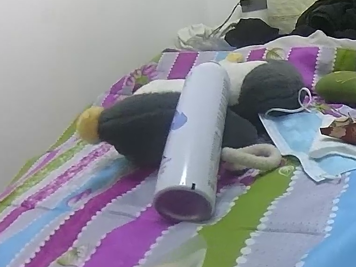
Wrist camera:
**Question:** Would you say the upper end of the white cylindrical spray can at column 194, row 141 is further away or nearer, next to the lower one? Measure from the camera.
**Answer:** Further away.

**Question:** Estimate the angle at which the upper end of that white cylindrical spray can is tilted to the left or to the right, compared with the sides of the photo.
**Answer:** Right by 10°.

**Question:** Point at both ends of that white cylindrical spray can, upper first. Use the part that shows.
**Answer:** column 212, row 62 and column 183, row 221

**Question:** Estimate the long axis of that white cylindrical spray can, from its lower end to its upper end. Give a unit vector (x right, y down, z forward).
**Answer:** (0.14, -0.69, 0.71)

